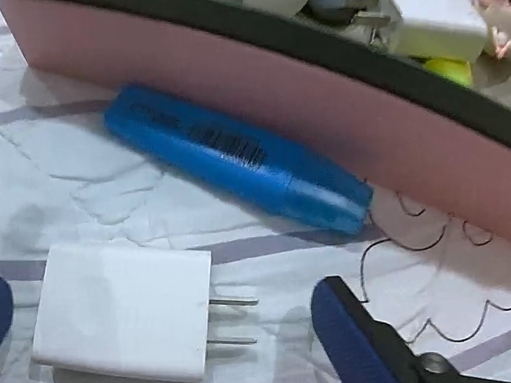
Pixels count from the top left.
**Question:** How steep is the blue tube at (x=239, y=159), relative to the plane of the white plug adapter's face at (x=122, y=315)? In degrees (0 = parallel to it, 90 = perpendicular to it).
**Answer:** 3 degrees.

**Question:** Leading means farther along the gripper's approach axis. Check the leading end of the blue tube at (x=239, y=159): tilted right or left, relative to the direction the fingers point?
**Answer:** Left.

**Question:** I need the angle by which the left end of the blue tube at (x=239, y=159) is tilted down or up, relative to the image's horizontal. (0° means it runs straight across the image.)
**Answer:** 24 degrees up.

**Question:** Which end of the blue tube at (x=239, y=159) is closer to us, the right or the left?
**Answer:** The right end.

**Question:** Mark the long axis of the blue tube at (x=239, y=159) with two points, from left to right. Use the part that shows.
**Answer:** (x=108, y=103) and (x=368, y=219)

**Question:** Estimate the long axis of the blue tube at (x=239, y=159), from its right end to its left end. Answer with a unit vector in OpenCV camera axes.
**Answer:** [-0.90, -0.42, 0.11]

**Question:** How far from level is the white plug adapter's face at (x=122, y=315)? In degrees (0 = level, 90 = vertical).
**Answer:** 2 degrees.

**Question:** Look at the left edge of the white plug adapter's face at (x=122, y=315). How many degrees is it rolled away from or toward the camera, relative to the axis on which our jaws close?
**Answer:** 5 degrees away from the camera.

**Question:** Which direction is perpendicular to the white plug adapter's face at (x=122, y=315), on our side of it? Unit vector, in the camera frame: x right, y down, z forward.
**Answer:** [0.13, -0.40, -0.91]

